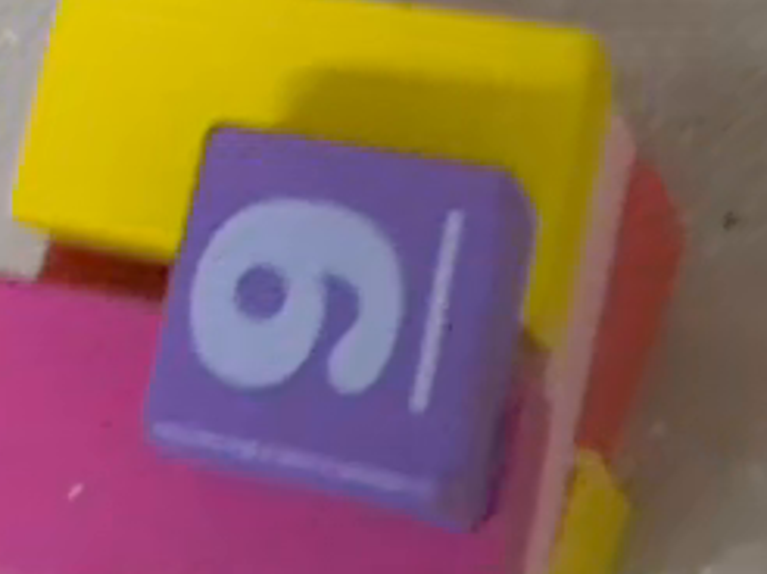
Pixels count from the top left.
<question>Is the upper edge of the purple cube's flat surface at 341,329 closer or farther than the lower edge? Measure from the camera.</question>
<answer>farther</answer>
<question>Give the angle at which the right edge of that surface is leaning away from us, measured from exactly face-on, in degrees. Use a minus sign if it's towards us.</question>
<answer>-15</answer>
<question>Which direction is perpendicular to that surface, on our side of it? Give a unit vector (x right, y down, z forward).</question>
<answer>x=-0.23, y=-0.24, z=-0.94</answer>
